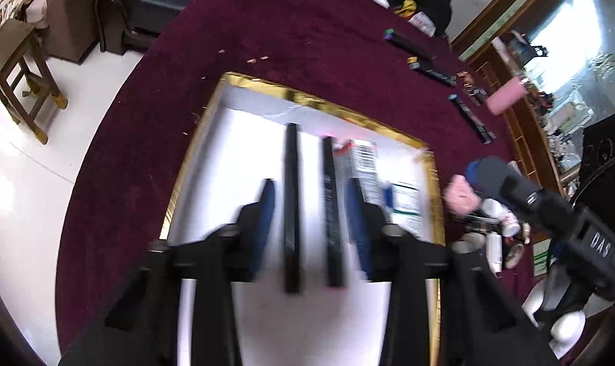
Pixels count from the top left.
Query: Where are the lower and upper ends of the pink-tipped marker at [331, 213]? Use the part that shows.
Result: [335, 288] and [326, 136]
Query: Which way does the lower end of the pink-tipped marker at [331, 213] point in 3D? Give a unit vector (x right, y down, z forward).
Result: x=0.03, y=0.95, z=-0.30
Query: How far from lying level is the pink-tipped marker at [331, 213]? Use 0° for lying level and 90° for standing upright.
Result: 1 deg
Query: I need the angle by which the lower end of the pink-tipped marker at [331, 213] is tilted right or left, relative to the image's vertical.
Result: right by 4 deg
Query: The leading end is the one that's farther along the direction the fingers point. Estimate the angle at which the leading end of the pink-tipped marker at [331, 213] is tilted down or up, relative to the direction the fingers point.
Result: up by 44 deg
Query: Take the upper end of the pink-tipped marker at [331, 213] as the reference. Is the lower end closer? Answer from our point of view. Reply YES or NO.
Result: YES
